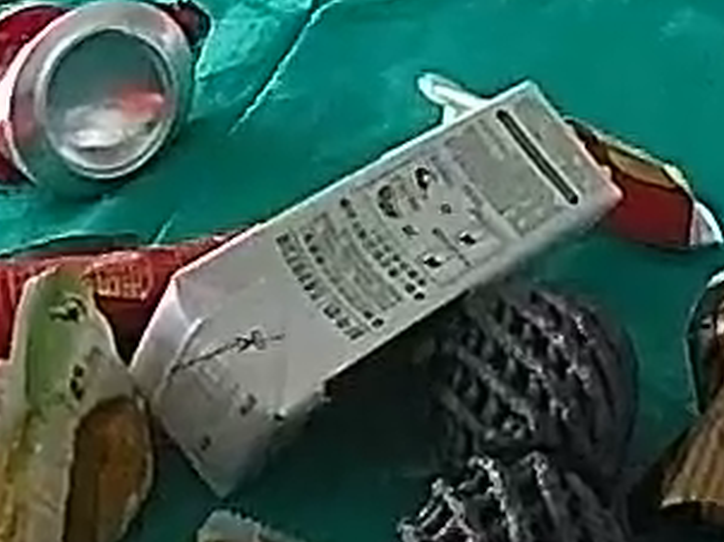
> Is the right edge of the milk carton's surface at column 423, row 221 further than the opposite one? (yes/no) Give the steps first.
Normal (right, down, forward): x=0.32, y=-0.50, z=-0.81
Result: yes
